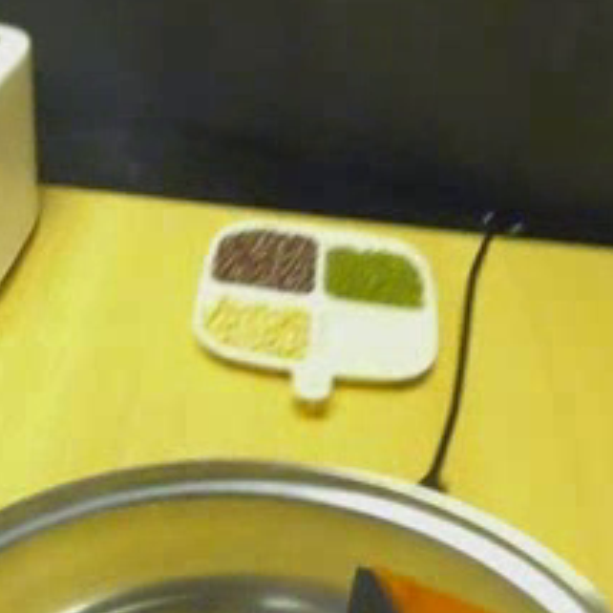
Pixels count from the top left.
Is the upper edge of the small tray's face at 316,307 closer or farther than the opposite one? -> farther
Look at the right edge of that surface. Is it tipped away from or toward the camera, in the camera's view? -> away from the camera
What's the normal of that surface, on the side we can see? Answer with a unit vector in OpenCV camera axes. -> x=0.16, y=-0.73, z=-0.66
